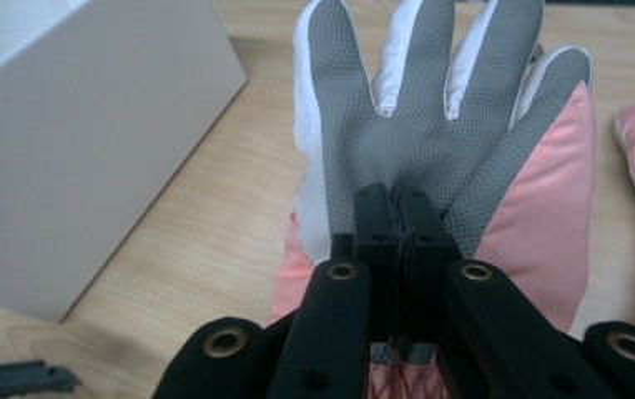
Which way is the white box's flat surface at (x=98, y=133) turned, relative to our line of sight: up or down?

down

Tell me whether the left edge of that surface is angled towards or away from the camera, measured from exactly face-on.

towards the camera

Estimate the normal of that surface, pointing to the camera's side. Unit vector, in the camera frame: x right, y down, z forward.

[0.88, 0.23, -0.41]

